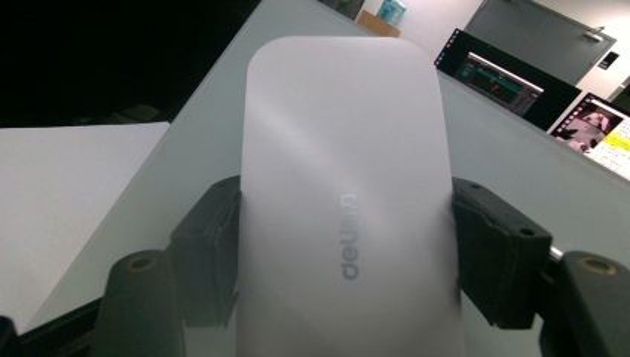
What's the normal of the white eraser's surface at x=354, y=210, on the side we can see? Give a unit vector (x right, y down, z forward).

x=0.01, y=-0.23, z=-0.97

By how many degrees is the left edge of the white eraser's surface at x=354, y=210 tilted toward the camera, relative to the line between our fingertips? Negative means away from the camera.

0

